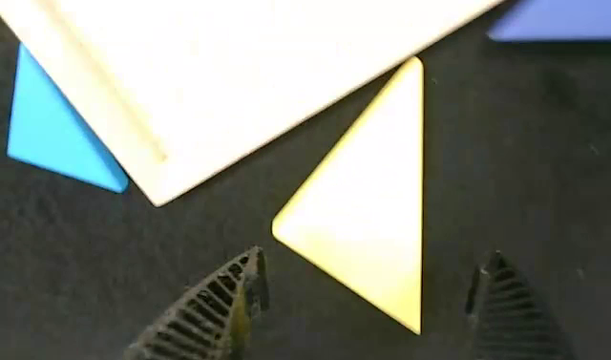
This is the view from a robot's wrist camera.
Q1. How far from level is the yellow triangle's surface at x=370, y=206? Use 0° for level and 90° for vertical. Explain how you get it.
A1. Normal (right, down, forward): [0.02, 0.39, -0.92]
Up: [0.03, 0.40, -0.92]
Result: 1 deg

